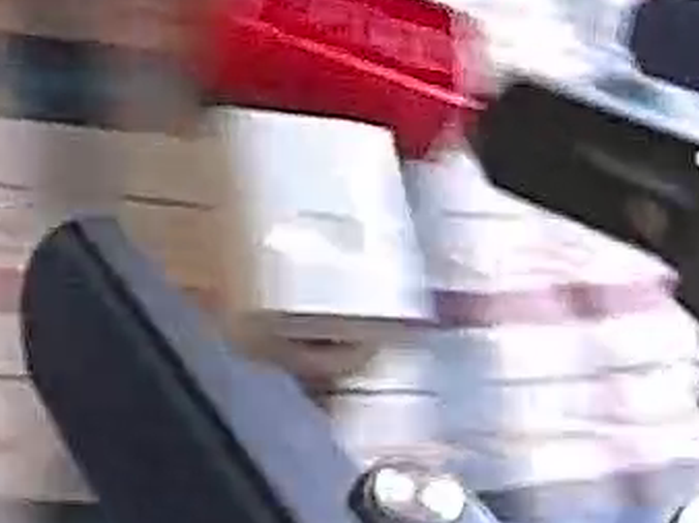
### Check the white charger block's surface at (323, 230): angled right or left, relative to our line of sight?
Right

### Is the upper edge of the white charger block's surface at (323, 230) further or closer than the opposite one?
Further

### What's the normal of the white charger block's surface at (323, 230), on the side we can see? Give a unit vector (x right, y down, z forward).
x=0.44, y=-0.55, z=-0.71

